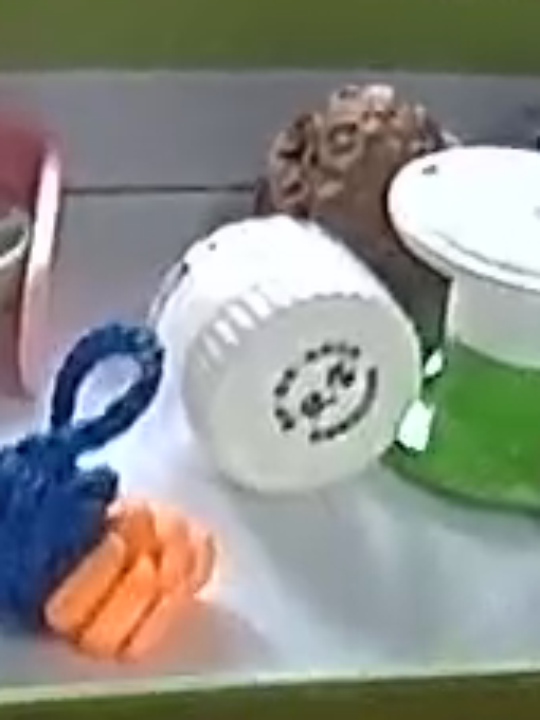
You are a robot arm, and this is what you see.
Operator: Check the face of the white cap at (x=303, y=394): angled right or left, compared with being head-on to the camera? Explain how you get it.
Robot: Normal (right, down, forward): [0.39, 0.45, -0.80]
Result: right
